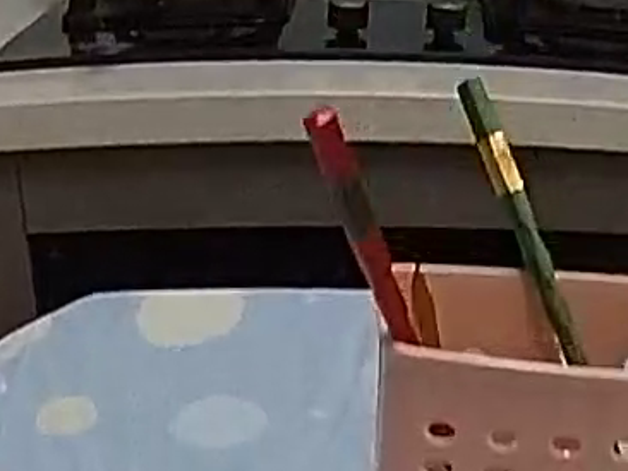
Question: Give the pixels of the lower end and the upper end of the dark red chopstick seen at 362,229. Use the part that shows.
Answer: 409,349 and 317,109

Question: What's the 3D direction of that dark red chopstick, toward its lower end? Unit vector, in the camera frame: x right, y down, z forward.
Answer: (0.33, 0.77, 0.55)

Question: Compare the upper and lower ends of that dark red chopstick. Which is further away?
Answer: lower

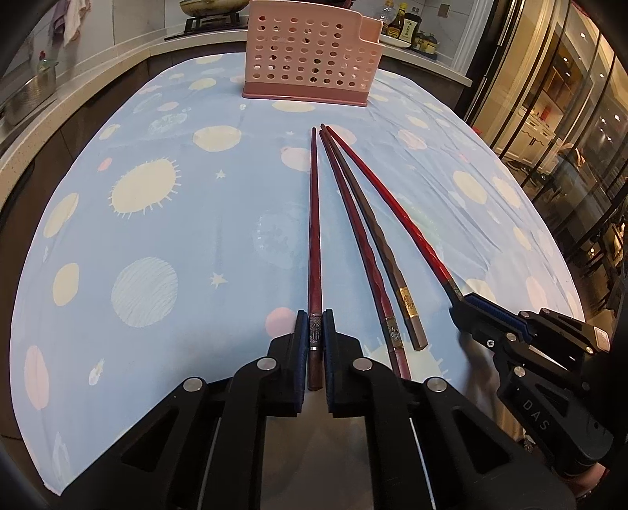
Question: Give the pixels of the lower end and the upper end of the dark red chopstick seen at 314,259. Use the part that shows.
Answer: 315,390 and 313,127

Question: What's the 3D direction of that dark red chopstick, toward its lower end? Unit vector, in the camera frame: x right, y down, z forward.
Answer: (0.01, 0.82, -0.57)

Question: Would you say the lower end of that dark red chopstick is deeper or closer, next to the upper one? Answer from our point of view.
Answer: closer

